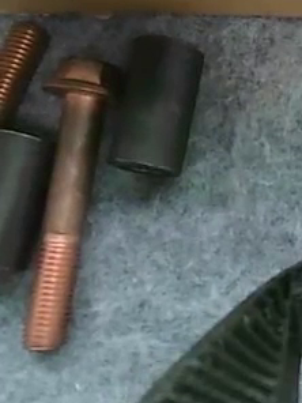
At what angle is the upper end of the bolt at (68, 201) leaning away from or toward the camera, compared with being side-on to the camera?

away by 2 deg

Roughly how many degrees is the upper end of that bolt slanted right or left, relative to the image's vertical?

right by 9 deg

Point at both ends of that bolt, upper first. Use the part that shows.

(92, 59) and (44, 350)

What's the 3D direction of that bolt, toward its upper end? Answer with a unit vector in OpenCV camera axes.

x=0.12, y=-0.99, z=0.04

